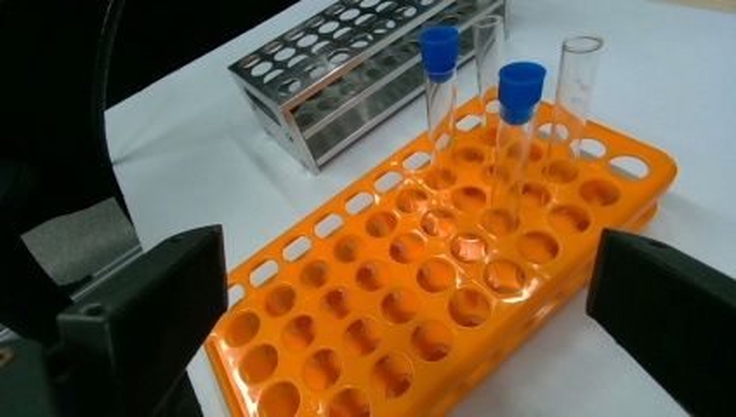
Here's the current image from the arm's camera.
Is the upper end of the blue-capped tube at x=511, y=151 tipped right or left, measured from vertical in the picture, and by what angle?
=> right by 8 deg
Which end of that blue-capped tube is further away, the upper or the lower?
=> the lower end
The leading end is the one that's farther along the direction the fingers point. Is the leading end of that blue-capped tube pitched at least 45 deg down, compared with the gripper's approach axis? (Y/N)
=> Y
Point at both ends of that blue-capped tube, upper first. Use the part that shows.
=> x=523, y=63 and x=500, y=234
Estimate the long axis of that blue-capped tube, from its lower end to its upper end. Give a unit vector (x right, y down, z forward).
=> [-0.17, -0.65, -0.74]
